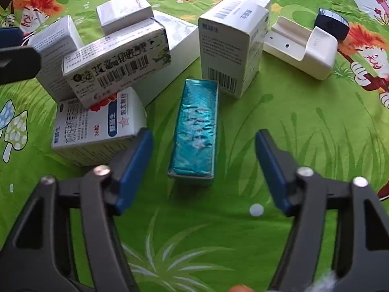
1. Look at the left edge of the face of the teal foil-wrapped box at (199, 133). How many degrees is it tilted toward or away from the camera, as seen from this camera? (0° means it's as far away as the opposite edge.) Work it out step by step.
Normal (right, down, forward): (-0.07, -0.34, -0.94)
Result: 3° away from the camera
